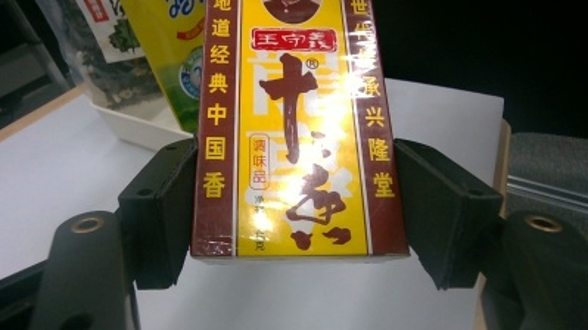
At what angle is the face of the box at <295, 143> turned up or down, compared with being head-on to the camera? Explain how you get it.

Normal (right, down, forward): (0.10, -0.36, -0.93)
Result: 25 degrees up

